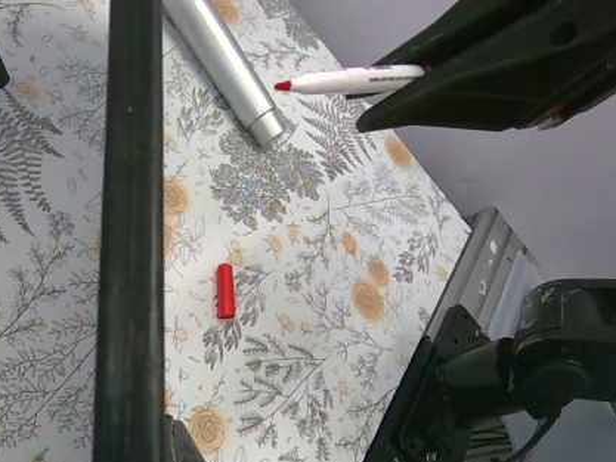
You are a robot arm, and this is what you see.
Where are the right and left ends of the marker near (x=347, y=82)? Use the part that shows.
(x=424, y=76) and (x=275, y=87)
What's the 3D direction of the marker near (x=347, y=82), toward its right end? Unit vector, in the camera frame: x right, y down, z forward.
(0.76, -0.14, 0.63)
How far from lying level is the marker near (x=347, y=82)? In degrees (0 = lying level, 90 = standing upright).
12 deg
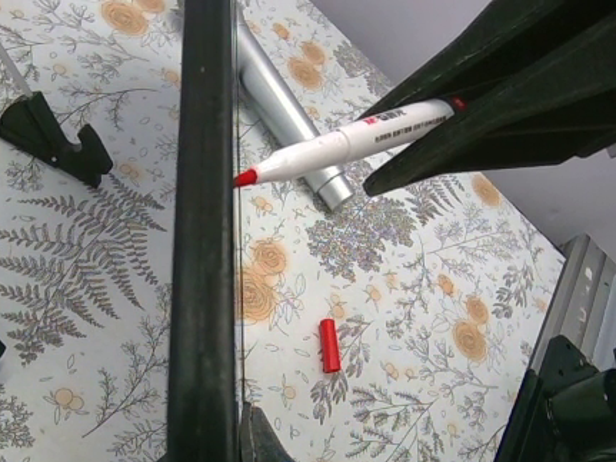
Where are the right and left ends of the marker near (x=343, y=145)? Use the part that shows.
(x=465, y=104) and (x=234, y=182)
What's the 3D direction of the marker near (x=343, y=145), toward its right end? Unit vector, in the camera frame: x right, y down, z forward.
(0.77, -0.30, 0.56)
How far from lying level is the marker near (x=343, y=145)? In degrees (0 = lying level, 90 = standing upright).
12 deg
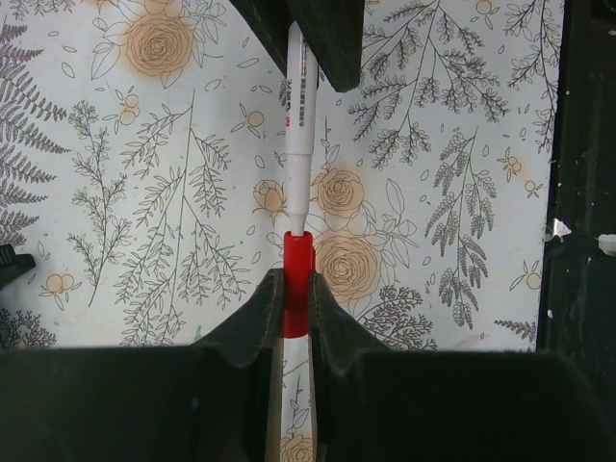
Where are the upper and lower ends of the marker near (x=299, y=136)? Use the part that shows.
(x=302, y=22) and (x=296, y=236)
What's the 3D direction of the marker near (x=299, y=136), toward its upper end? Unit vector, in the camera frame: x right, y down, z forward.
(0.03, -0.97, -0.25)
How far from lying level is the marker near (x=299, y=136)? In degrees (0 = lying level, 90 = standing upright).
20 deg
